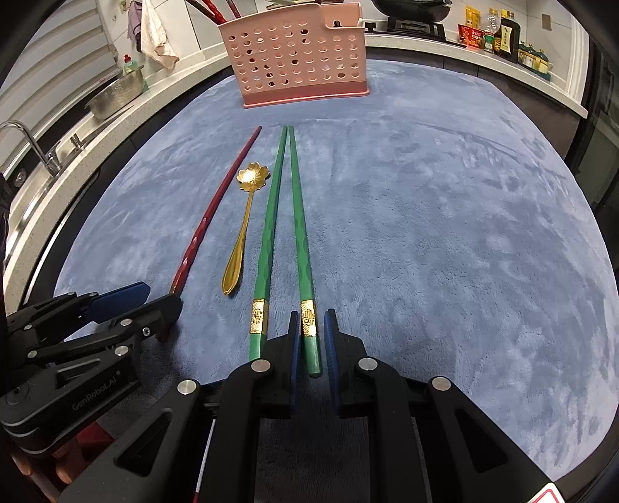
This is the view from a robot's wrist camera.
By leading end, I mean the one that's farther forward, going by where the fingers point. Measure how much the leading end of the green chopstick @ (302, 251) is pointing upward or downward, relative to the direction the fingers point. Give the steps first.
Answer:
Ends: upper (292, 125); lower (314, 377)
Axis, lower to upper (right, down, forward): (-0.09, -0.81, 0.57)
Fingers: (0.01, -0.22, 0.98)
Result: 42° up
